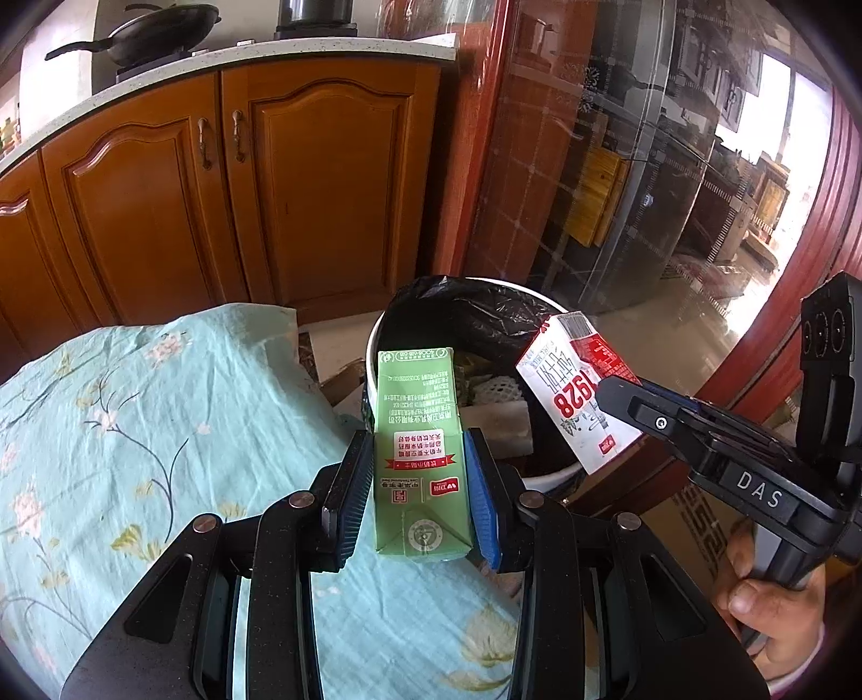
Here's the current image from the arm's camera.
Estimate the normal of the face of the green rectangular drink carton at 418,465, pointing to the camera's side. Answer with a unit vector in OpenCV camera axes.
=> x=-0.06, y=-0.58, z=-0.81
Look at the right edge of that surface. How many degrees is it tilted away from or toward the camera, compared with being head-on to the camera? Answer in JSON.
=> {"direction": "toward", "degrees": 5}
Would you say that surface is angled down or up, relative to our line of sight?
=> Up
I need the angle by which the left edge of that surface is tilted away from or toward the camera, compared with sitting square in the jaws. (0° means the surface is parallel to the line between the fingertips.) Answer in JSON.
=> {"direction": "away", "degrees": 7}
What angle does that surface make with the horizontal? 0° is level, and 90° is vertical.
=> 13 degrees
